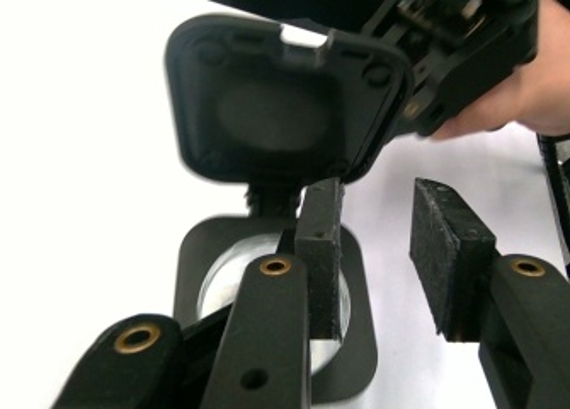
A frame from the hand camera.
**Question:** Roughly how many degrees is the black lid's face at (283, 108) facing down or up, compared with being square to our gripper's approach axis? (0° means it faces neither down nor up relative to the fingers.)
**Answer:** 42 degrees down.

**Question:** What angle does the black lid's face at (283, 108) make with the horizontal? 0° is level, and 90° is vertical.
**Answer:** 90 degrees.

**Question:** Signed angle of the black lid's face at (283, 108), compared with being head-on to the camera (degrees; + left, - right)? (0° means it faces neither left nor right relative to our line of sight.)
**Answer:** -3

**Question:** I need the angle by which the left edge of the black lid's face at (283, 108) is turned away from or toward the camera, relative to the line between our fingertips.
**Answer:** 8 degrees toward.

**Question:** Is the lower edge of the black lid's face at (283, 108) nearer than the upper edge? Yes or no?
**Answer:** No.

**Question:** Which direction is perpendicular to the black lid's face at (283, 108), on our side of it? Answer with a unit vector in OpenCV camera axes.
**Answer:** (0.05, 0.86, -0.50)

